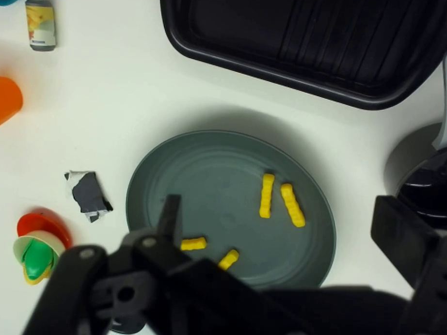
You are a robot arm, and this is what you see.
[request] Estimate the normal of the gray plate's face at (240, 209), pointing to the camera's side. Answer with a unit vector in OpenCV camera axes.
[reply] [-0.30, 0.39, -0.87]
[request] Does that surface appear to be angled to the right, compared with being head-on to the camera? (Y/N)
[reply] N
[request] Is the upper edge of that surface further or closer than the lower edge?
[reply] Closer
